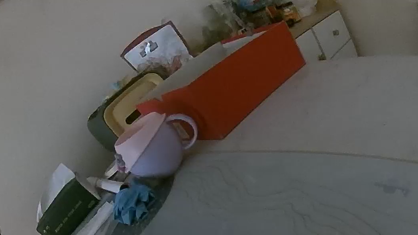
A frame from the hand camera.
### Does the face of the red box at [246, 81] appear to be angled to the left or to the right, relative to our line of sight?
Right

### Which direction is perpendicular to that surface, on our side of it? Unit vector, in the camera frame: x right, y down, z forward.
(0.59, -0.02, -0.81)

